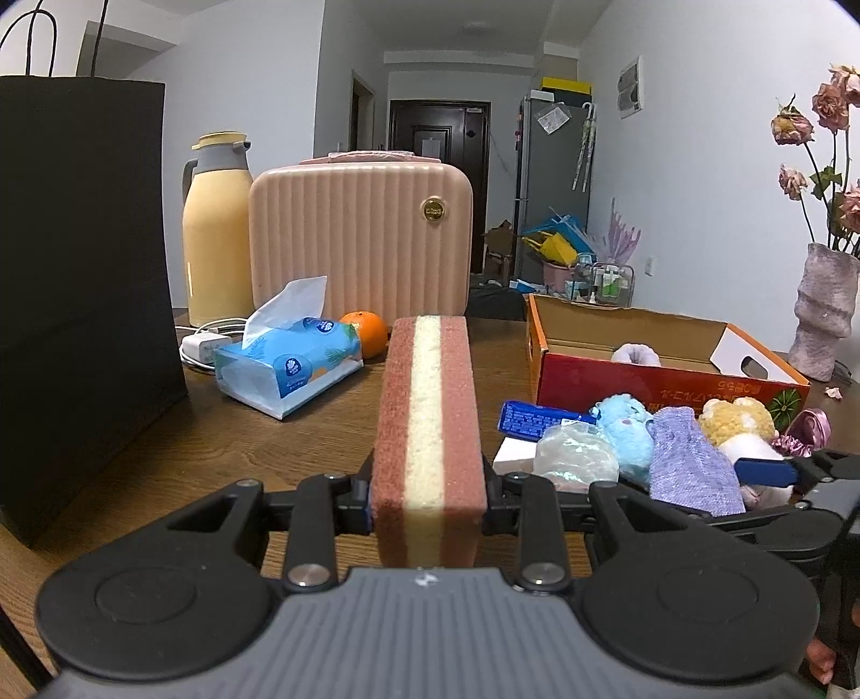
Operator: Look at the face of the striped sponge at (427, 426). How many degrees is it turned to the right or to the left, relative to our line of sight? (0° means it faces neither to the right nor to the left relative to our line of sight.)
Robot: Left by 2 deg.
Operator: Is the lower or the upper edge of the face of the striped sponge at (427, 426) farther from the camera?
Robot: Upper.
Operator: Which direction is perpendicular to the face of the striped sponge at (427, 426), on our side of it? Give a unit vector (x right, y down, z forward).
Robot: (-0.02, -0.81, -0.58)
